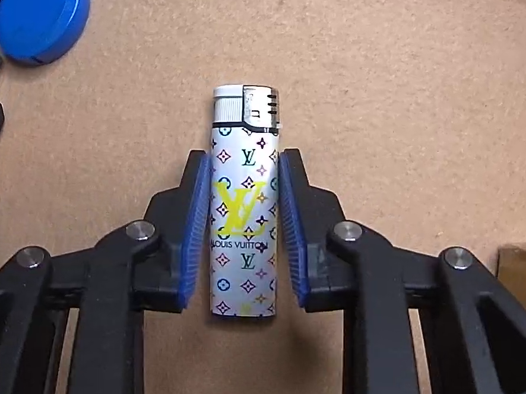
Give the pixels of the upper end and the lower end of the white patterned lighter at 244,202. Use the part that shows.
246,84 and 241,318

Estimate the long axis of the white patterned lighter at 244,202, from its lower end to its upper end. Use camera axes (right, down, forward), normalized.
(0.01, -1.00, -0.04)

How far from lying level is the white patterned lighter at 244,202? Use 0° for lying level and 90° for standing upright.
0°

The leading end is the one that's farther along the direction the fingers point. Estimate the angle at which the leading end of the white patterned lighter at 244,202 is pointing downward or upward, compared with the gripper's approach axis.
up by 57°

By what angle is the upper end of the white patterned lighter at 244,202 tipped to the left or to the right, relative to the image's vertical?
right by 1°

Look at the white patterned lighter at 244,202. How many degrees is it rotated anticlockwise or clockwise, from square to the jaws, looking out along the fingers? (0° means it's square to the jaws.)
clockwise by 1°

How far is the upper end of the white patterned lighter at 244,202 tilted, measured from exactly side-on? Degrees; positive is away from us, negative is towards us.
-4

